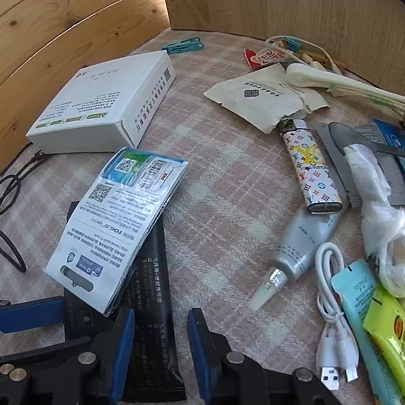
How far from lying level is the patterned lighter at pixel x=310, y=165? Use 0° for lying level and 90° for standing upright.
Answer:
10°
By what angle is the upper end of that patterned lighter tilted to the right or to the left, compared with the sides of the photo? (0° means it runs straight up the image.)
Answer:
To the left by 22°
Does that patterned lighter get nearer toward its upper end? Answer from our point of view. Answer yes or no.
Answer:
No
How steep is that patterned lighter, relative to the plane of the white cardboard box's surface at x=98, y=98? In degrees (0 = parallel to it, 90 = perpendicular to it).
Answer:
9°
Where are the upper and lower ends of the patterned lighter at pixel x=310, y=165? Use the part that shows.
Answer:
x=288, y=117 and x=327, y=215
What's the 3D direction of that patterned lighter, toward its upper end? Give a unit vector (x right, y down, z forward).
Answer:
[0.02, -0.79, 0.62]
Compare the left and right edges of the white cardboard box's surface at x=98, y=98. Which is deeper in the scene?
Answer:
The left edge
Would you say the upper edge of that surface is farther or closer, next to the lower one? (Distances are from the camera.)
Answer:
Farther
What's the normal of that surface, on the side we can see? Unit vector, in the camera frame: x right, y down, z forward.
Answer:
[-0.13, -0.48, -0.87]
